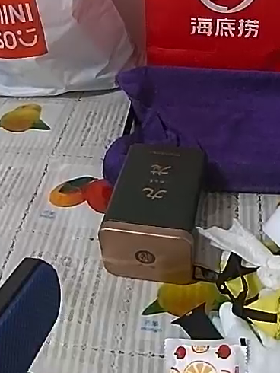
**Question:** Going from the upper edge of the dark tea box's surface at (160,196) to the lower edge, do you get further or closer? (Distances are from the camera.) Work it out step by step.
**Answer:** Normal (right, down, forward): [-0.06, -0.74, -0.67]
Result: closer

